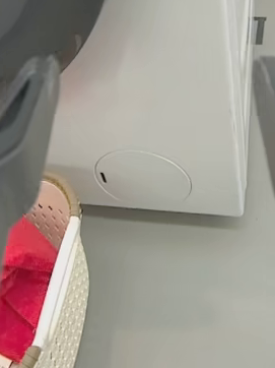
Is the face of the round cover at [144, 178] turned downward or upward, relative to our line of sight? down
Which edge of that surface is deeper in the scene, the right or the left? left
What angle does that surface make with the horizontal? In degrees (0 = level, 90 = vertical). 89°
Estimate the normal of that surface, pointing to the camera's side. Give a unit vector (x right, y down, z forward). [-0.17, 0.80, -0.58]
